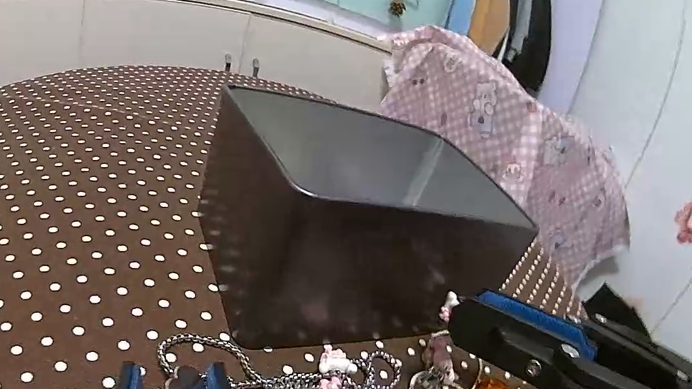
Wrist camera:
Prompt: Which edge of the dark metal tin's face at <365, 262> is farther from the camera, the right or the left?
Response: The right edge

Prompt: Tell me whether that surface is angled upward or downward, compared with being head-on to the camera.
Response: Downward

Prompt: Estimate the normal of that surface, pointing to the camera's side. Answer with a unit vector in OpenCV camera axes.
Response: (0.43, 0.55, -0.72)

